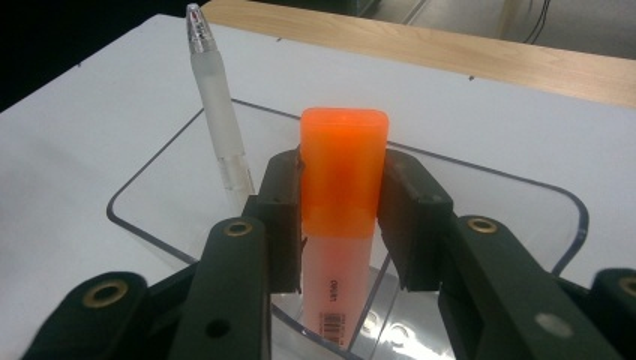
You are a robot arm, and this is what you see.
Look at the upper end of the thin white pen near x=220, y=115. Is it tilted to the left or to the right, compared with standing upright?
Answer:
To the right
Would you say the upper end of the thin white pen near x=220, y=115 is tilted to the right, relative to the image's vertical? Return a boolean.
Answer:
False
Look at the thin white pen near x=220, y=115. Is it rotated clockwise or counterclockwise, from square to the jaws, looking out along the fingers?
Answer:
Counterclockwise
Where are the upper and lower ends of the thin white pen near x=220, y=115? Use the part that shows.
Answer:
x=192, y=4 and x=245, y=212
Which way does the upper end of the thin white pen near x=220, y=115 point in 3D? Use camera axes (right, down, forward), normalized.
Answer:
[-0.15, -0.92, -0.35]
